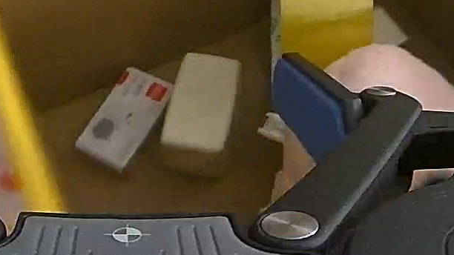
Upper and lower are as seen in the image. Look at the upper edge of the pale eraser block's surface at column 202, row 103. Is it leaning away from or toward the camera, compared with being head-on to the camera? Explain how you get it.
Normal (right, down, forward): x=0.03, y=-0.42, z=-0.91
Result: away
